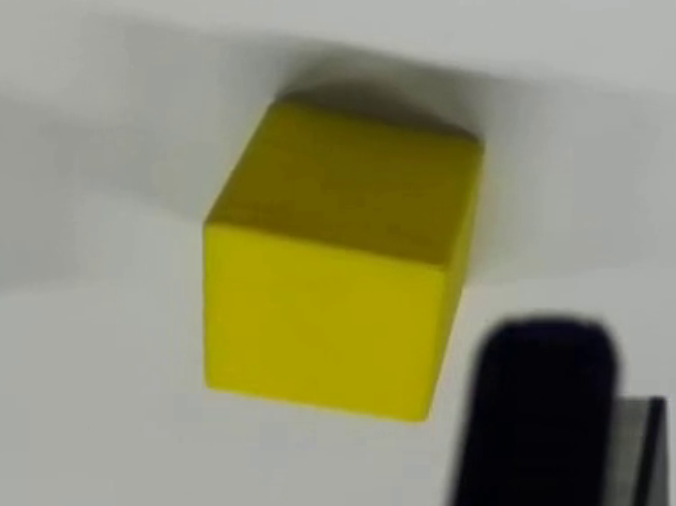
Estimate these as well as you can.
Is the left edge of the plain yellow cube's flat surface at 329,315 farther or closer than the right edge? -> farther
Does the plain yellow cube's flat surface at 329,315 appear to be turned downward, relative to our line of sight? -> yes
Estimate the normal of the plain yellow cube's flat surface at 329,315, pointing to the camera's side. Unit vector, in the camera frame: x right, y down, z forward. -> [-0.23, 0.62, -0.75]
